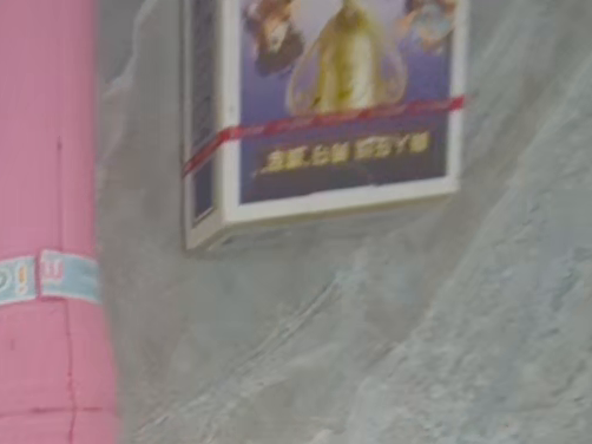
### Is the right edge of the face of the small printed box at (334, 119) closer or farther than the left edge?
farther

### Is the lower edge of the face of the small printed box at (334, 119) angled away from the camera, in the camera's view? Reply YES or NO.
NO

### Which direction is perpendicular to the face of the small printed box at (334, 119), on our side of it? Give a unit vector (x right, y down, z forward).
x=0.57, y=-0.24, z=-0.79

